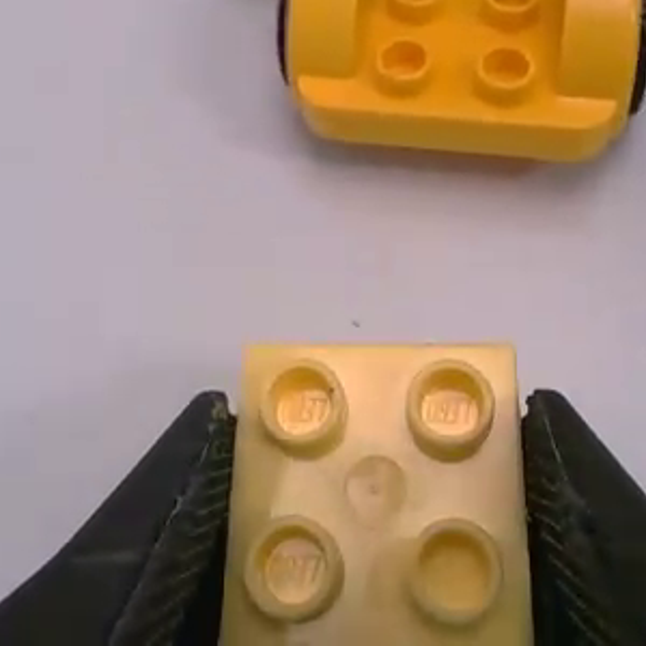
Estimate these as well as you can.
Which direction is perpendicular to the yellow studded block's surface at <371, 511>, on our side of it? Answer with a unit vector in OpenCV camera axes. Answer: (-0.09, -0.35, -0.93)
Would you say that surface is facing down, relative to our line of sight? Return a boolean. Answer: False
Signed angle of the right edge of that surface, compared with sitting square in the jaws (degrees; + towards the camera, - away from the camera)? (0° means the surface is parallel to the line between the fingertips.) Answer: 3
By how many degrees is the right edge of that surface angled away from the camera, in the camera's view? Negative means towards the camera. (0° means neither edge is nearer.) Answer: -2
